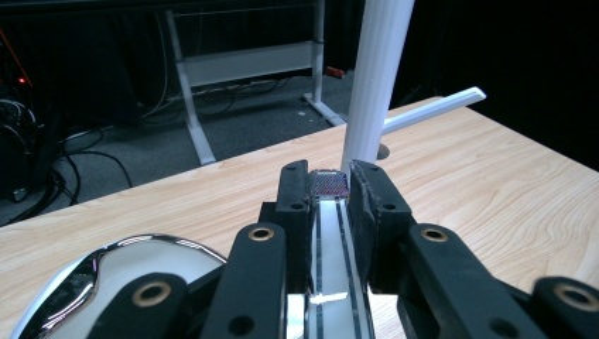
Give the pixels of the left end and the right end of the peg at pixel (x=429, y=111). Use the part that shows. (x=382, y=129) and (x=484, y=90)
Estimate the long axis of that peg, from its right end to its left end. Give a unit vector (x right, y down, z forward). [-0.82, 0.29, 0.50]
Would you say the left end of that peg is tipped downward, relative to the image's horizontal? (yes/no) Yes
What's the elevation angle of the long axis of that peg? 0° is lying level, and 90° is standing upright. 34 degrees
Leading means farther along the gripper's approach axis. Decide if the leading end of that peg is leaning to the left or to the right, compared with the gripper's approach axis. Left
